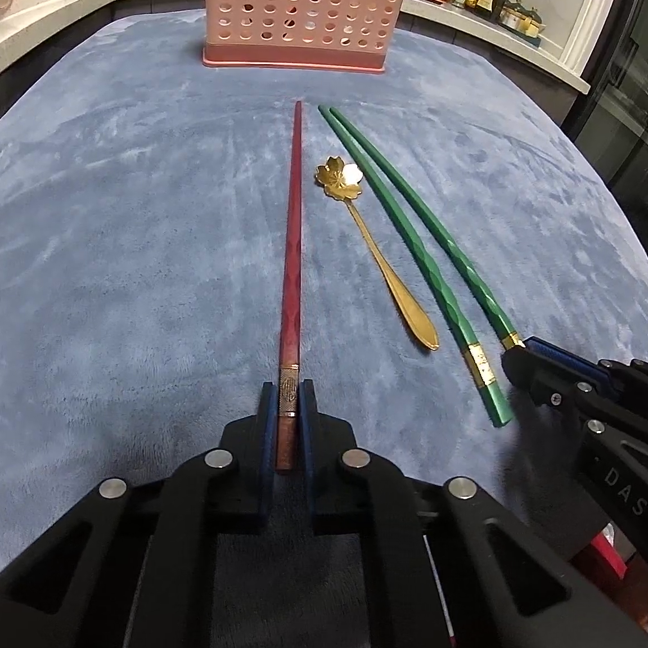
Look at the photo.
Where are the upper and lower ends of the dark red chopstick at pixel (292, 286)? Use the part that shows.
(298, 101) and (285, 472)
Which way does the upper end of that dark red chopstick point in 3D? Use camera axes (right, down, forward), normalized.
[-0.01, -0.89, 0.45]
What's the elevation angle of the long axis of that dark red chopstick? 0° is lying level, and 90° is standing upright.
0 deg
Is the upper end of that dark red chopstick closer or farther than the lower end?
Farther
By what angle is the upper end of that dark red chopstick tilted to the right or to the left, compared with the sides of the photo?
2 deg to the right
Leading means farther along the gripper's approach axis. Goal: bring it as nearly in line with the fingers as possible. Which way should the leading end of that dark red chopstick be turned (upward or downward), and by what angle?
Turn it 45 deg downward
